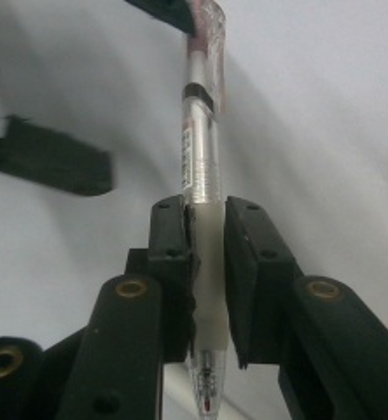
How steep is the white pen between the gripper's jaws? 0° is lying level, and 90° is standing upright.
2°
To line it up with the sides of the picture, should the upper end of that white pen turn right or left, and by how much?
turn it right by 2°
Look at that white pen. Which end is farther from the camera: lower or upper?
upper
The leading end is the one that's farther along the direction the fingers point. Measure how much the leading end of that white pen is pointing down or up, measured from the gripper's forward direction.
up by 56°
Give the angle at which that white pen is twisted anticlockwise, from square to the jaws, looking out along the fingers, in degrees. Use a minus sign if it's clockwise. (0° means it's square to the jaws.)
0
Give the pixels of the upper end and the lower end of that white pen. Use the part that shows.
x=199, y=0 and x=211, y=419
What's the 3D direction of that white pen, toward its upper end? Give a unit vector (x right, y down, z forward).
(-0.02, -0.96, 0.28)
